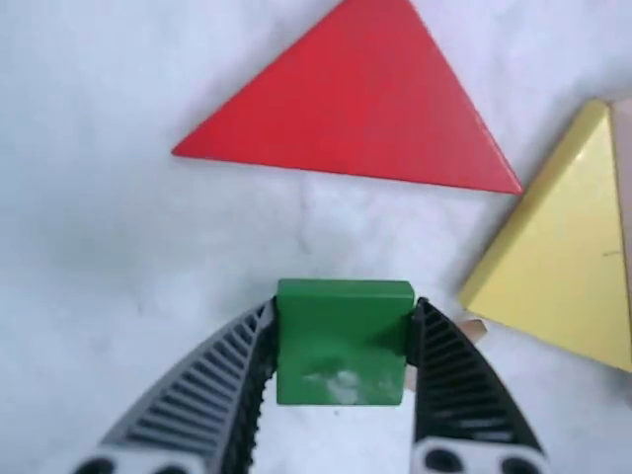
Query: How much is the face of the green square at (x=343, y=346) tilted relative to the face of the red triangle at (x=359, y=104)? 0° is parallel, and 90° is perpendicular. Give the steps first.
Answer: Normal (right, down, forward): (0.01, 0.39, -0.92)
Other normal: (-0.01, 0.42, -0.91)
Result: 2 degrees
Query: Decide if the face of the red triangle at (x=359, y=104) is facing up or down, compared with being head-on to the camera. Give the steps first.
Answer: Normal (right, down, forward): (-0.01, 0.42, -0.91)
Result: down
